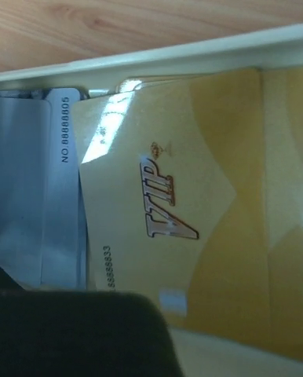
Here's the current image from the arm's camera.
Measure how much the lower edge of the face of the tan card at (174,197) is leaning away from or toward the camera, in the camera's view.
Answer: away from the camera by 17 degrees
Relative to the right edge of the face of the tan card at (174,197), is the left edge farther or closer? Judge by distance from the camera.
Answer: farther
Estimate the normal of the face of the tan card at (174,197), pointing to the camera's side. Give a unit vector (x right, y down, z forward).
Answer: x=-0.20, y=0.27, z=-0.94
